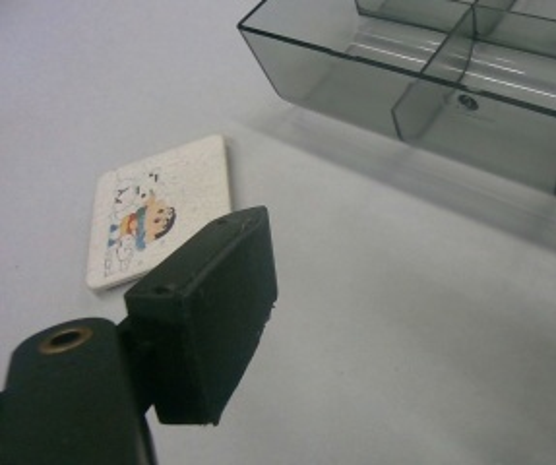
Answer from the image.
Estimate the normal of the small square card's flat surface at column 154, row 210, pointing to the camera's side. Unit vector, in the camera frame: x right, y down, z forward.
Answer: (-0.41, -0.47, -0.78)
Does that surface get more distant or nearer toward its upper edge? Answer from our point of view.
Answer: more distant
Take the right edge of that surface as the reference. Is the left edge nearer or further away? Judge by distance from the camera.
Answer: further away
